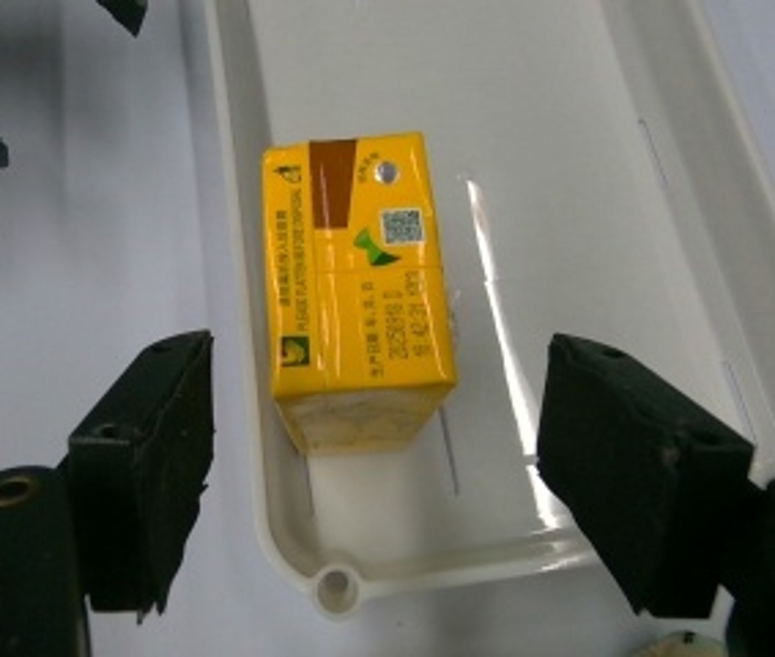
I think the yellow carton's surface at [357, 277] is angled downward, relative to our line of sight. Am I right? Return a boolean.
false
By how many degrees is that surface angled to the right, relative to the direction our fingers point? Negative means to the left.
-3
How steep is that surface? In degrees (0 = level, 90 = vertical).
1 degree
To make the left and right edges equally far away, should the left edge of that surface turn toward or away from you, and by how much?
turn it away from me by 2 degrees
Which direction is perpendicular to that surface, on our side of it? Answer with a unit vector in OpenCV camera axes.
[0.08, -0.32, -0.94]
